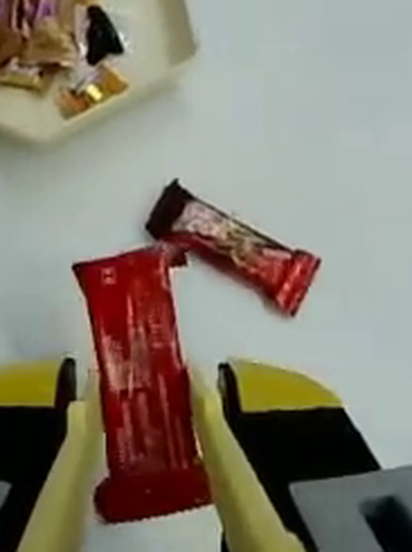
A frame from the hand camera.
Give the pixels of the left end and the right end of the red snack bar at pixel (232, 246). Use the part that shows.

(155, 204) and (309, 287)

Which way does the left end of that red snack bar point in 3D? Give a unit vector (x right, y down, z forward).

[-0.87, -0.48, -0.02]

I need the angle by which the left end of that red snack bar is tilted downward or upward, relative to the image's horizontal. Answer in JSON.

{"direction": "up", "degrees": 28}

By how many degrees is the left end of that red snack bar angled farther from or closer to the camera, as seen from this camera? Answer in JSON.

{"direction": "closer", "degrees": 2}

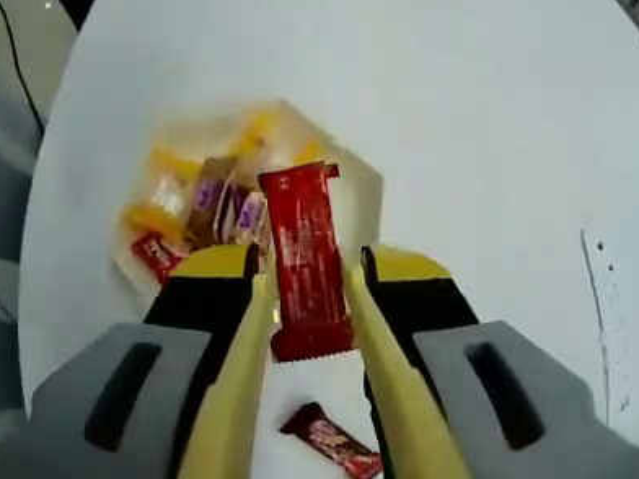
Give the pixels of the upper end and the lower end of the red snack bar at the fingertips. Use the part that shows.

(298, 165) and (321, 357)

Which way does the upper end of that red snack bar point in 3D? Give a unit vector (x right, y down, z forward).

[-0.12, -0.97, 0.20]

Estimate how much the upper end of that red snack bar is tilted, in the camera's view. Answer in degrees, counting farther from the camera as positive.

9

